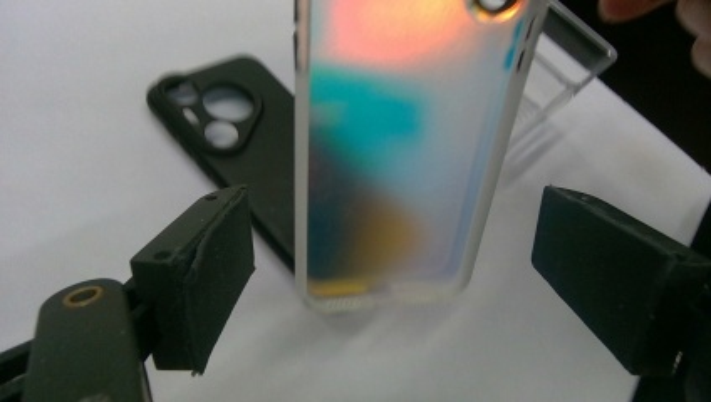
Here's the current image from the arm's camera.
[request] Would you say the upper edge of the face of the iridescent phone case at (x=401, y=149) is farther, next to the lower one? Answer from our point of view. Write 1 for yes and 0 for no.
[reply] 0
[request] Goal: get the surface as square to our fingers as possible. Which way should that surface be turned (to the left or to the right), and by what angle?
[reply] turn it 11 deg to the left
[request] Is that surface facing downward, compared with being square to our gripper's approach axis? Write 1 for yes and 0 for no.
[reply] 1
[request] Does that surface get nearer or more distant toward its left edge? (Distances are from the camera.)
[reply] nearer
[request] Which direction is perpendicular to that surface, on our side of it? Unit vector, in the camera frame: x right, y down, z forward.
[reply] x=0.19, y=0.47, z=-0.86
